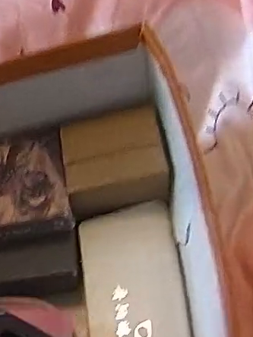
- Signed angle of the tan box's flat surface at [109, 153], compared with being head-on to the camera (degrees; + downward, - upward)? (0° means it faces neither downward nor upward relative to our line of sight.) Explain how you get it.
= Normal (right, down, forward): (-0.09, -0.44, -0.89)
Result: -28
